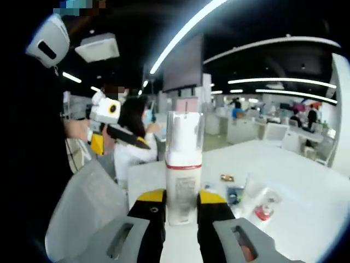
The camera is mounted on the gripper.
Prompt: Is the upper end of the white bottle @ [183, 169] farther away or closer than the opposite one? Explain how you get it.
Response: Ends: upper [182, 112]; lower [184, 225]
Axis, lower to upper (right, down, forward): [-0.03, -0.99, -0.10]
Result: Closer.

